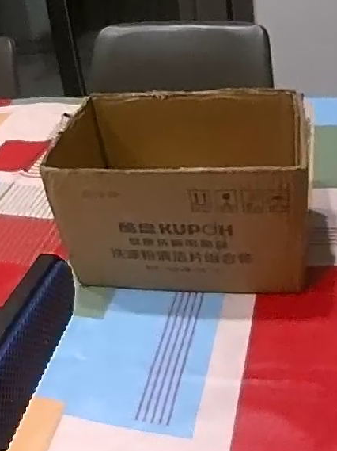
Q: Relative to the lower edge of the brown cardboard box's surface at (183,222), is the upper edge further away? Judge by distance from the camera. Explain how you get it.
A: Normal (right, down, forward): x=-0.20, y=0.66, z=-0.72
Result: nope
